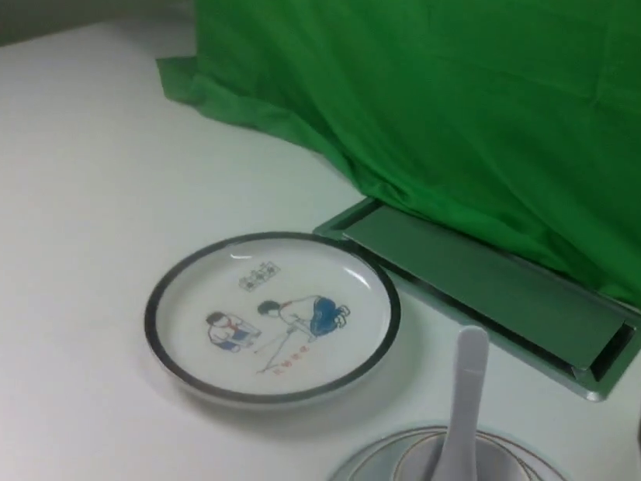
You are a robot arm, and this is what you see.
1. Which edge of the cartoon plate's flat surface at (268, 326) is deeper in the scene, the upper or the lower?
upper
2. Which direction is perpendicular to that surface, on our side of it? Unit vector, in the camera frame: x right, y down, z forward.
x=0.00, y=-0.78, z=-0.63
